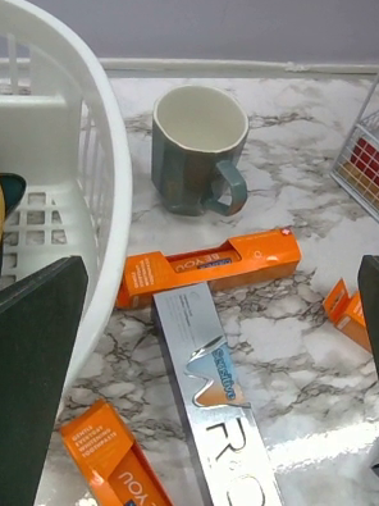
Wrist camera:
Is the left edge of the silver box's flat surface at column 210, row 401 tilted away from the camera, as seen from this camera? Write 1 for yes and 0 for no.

0

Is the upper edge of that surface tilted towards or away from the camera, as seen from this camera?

away from the camera

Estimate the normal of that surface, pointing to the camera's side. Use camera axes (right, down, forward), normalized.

(0.11, -0.51, -0.85)

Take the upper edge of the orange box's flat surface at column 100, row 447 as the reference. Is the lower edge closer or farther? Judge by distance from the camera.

closer

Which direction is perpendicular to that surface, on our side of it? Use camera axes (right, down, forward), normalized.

(0.14, -0.54, -0.83)

